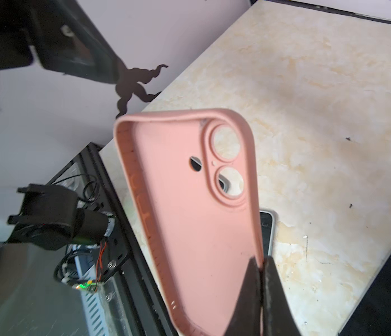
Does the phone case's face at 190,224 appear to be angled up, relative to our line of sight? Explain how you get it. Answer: Normal (right, down, forward): x=-0.66, y=0.30, z=-0.69
Result: No
